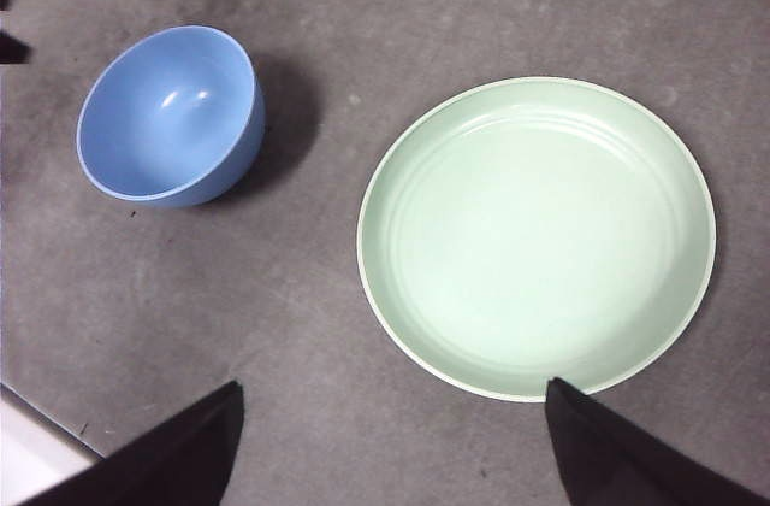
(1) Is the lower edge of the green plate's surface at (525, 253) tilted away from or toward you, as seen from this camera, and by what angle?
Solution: 19 degrees toward
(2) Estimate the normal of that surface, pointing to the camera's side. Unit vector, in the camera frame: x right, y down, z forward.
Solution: (-0.25, -0.32, -0.91)
